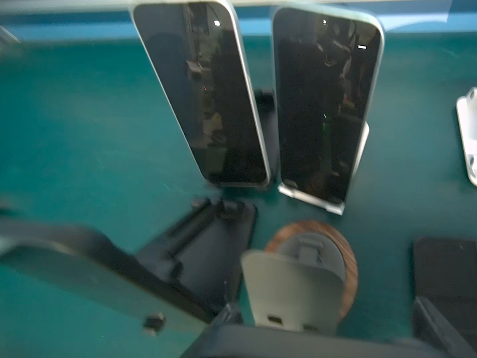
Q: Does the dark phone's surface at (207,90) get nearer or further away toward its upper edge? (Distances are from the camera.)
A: Nearer
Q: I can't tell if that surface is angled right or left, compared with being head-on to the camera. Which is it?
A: Left
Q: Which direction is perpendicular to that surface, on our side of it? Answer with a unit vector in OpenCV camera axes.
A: (-0.33, 0.63, -0.70)
